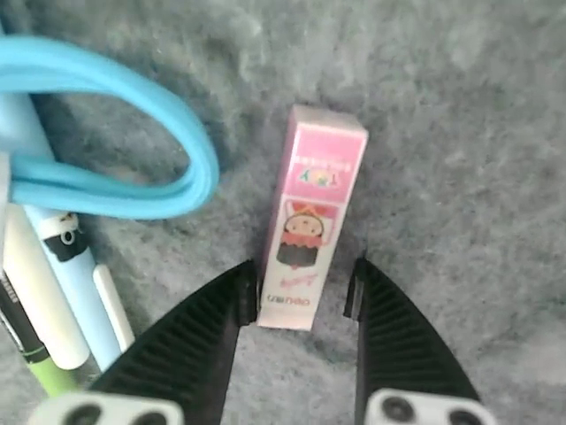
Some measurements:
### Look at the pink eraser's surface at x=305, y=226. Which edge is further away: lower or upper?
the lower edge

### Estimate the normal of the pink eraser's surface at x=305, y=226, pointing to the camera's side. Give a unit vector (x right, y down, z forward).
[-0.02, 0.49, -0.87]

